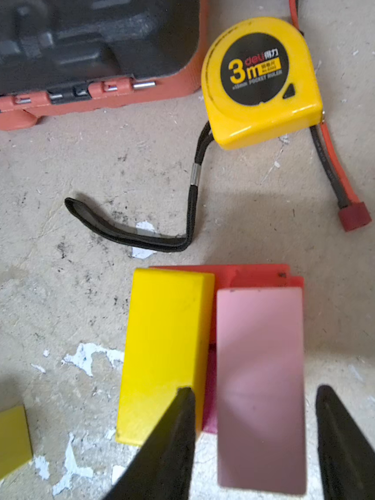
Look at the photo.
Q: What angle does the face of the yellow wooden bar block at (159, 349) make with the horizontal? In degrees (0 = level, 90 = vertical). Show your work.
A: Normal (right, down, forward): [-0.41, -0.10, -0.91]
Up: [-0.38, -0.09, -0.92]
Result: 2°.
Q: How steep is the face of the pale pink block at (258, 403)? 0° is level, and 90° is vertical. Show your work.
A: Normal (right, down, forward): [-0.31, -0.04, -0.95]
Up: [-0.38, -0.09, -0.92]
Result: 5°.
